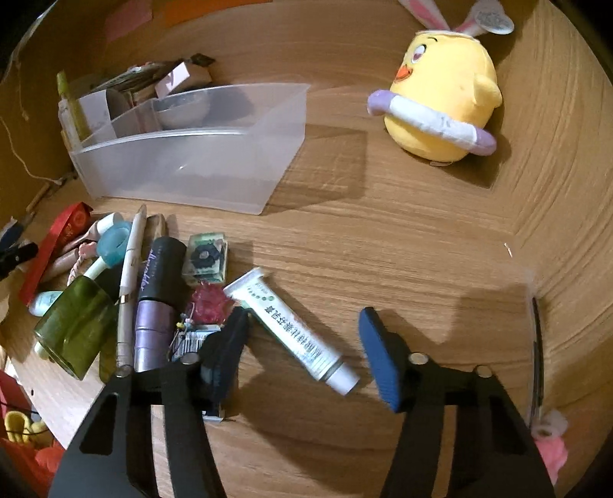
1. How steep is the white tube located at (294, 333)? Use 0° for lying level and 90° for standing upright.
0°
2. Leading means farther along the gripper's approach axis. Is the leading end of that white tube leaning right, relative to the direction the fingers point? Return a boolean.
false
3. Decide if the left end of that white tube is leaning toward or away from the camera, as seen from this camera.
away
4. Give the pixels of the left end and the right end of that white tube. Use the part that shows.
(238, 275) and (352, 388)
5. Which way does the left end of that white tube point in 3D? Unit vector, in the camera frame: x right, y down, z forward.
(-0.69, -0.55, 0.47)
